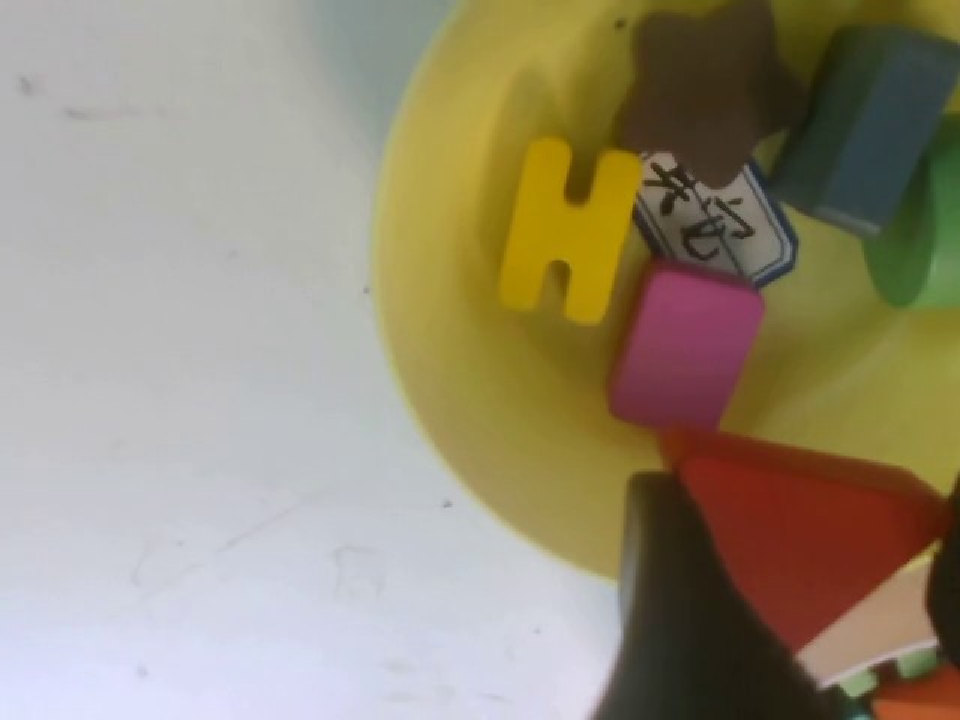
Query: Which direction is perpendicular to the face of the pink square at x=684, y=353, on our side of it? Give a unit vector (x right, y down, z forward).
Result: [-0.09, 0.30, -0.95]
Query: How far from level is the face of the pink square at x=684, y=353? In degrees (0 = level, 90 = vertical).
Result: 2 degrees.
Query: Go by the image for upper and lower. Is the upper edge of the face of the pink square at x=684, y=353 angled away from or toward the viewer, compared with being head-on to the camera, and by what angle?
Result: Toward by 17 degrees.
